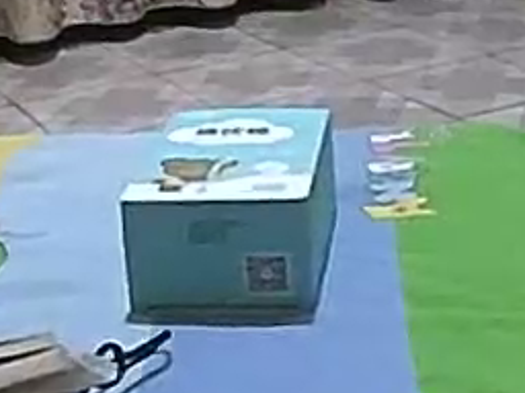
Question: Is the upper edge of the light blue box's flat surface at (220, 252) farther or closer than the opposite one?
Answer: Closer

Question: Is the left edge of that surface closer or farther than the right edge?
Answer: Farther

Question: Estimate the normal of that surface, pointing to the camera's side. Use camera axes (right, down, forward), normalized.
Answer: x=-0.13, y=0.29, z=-0.95

